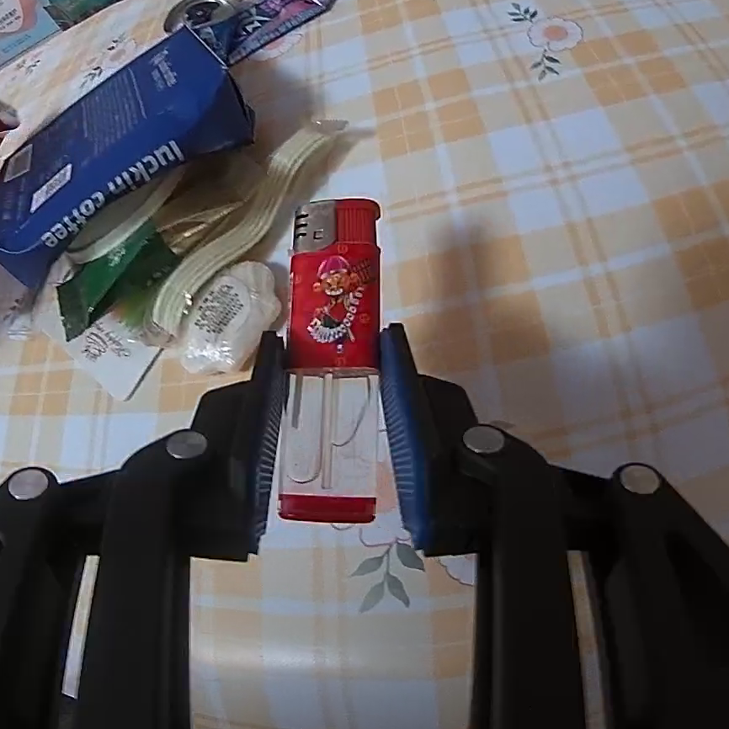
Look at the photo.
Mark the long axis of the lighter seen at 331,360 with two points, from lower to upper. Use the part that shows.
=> 326,522 and 335,198
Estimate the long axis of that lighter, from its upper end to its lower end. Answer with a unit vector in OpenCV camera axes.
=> (-0.01, 0.98, -0.20)
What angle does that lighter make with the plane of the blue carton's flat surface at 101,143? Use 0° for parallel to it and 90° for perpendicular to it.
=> 12°.
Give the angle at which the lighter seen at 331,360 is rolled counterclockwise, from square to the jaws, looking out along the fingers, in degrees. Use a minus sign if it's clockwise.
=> -2
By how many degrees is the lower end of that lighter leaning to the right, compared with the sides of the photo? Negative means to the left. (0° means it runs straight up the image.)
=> -2
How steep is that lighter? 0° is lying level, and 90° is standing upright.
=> 8°.
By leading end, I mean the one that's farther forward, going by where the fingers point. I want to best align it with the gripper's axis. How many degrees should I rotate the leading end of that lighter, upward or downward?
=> Turn it downward by 48°.
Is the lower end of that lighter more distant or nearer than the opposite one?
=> Nearer.
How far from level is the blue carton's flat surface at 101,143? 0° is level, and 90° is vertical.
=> 6°.
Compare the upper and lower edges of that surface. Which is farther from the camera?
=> The upper edge.
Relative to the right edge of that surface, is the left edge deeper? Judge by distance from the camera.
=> Yes.
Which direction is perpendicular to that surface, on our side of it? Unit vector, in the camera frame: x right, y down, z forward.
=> (-0.35, -0.39, -0.85)
